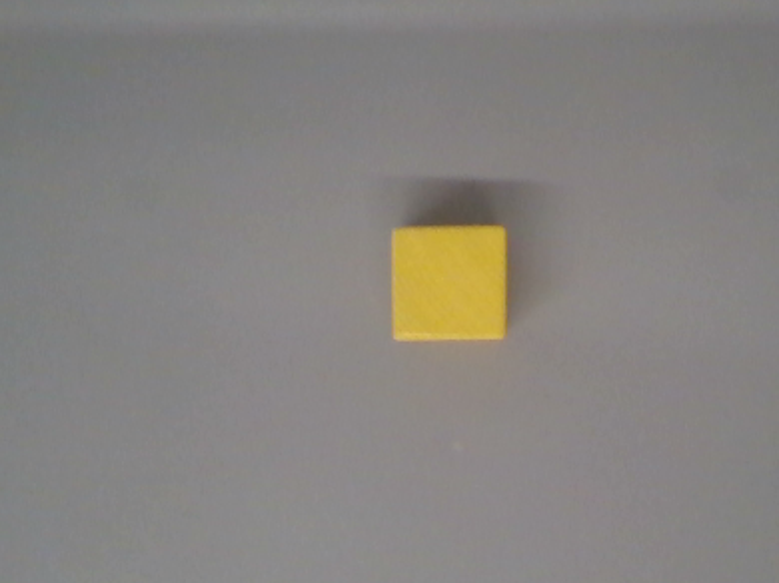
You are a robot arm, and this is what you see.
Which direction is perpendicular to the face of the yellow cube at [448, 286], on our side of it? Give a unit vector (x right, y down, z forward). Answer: [-0.04, -0.07, -1.00]
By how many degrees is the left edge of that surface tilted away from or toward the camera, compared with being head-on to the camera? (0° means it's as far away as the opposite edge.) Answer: 0°.
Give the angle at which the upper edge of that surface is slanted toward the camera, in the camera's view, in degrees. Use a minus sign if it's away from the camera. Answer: -5
